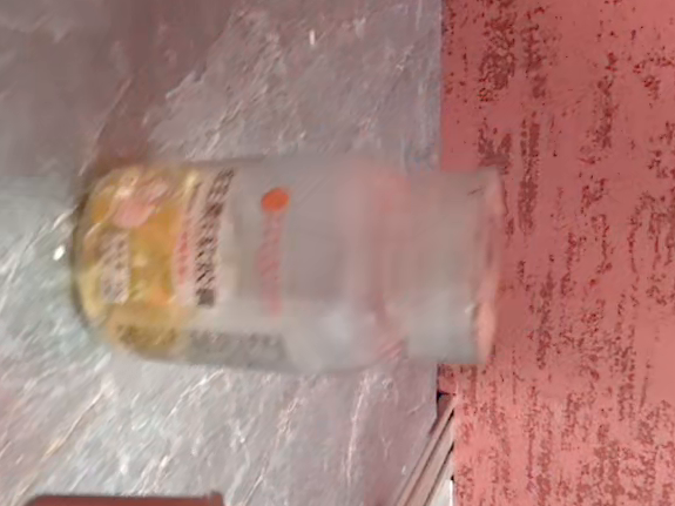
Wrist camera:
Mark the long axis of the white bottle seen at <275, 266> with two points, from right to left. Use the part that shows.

<499, 274> and <74, 259>

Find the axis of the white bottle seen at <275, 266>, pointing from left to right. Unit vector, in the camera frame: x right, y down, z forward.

x=0.98, y=0.04, z=-0.17

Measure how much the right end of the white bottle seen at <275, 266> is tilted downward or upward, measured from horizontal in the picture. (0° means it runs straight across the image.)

2 deg downward

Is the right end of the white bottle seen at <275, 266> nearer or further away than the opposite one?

Nearer

